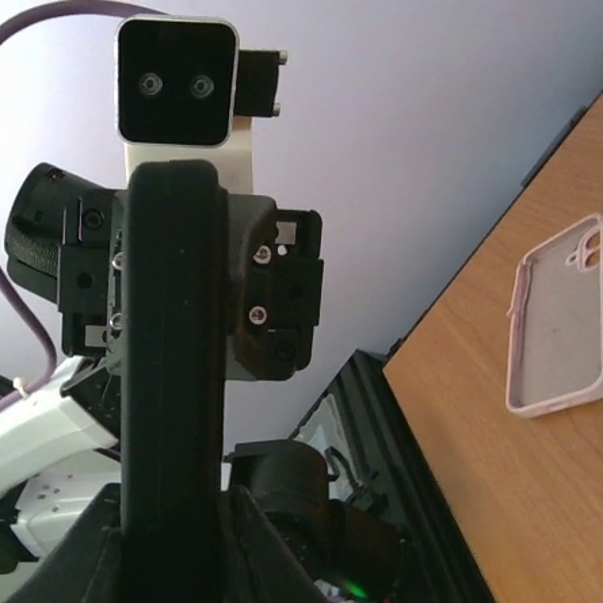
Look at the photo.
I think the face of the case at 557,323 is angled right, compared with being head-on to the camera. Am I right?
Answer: No
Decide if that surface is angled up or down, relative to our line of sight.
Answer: Up
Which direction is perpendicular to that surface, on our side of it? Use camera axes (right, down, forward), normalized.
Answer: (-0.87, -0.43, -0.24)
